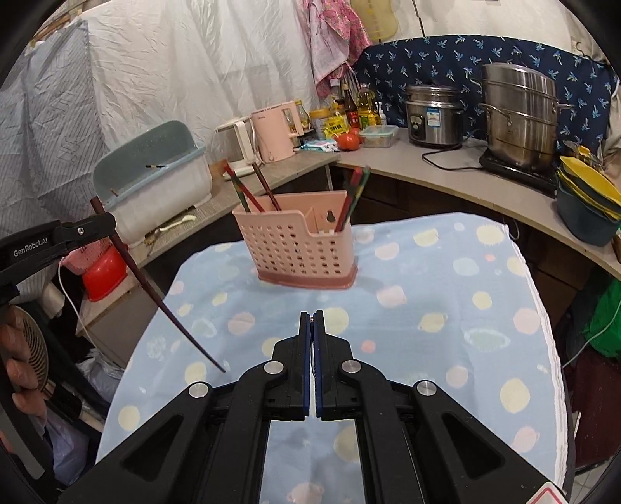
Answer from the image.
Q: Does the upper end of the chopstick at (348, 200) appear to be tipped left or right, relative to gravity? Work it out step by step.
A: Ends: upper (360, 167); lower (337, 232)
Axis, lower to upper (right, down, forward): x=0.12, y=-0.51, z=-0.85
Up: x=-0.24, y=-0.75, z=-0.61
Result: Right
